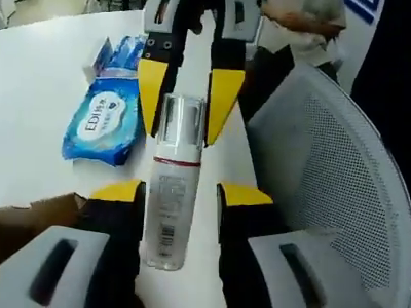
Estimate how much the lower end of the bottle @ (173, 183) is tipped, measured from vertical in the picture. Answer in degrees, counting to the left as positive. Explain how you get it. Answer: Ends: lower (162, 269); upper (184, 95)
Result: 7
